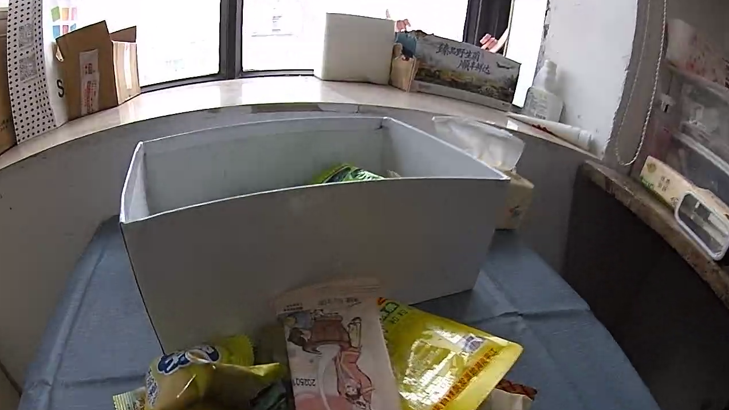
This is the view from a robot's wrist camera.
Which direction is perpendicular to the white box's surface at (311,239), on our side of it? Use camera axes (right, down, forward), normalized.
(0.47, 0.42, -0.77)
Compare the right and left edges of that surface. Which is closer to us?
The left edge
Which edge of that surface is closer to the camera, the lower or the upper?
The upper edge
